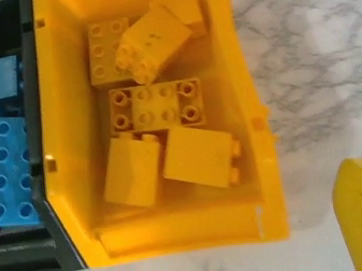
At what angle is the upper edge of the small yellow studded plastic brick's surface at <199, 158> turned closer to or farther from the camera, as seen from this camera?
Farther by 6 degrees

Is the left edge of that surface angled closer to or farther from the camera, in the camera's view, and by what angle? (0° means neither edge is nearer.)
Farther by 7 degrees

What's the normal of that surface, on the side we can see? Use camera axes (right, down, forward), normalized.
[-0.16, -0.15, -0.98]

